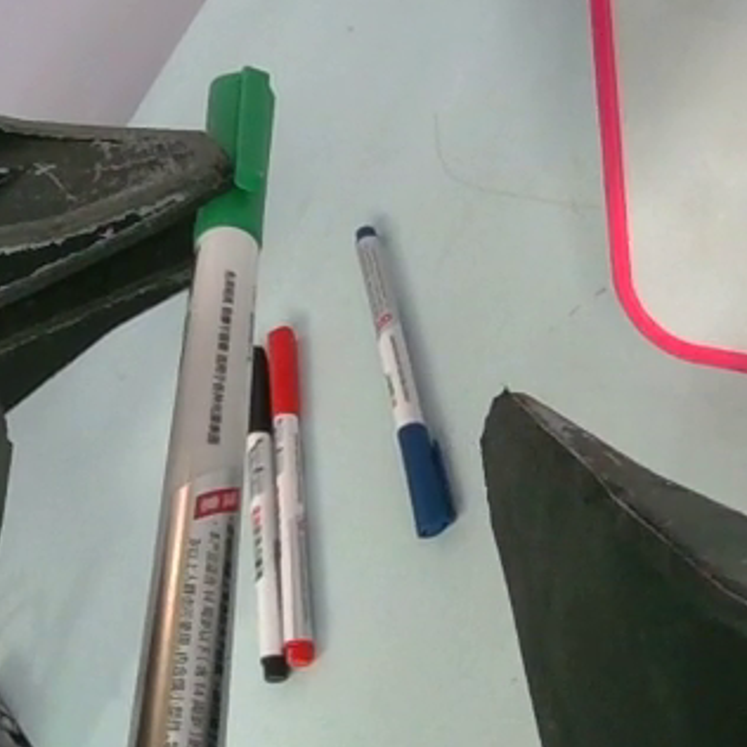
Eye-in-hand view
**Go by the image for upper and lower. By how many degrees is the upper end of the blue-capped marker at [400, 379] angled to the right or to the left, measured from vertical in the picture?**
Left by 14°.

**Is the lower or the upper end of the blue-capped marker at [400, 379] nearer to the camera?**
Lower.

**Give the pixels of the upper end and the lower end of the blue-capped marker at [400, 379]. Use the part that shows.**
[362, 227] and [439, 535]

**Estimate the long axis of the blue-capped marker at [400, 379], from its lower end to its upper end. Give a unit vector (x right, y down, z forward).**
x=-0.18, y=-0.81, z=0.56

